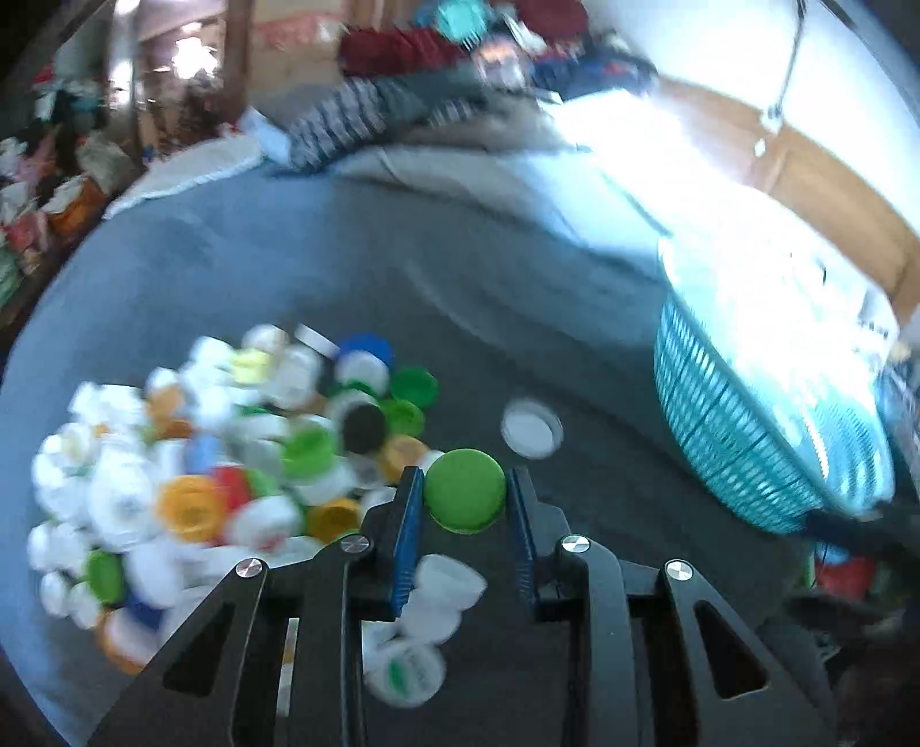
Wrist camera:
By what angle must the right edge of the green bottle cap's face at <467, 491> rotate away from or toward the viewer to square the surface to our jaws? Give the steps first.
Normal (right, down, forward): [-0.05, -0.42, -0.91]
Line between the fingertips: [1.00, 0.01, 0.01]
Result: turn it 3 degrees away from the viewer
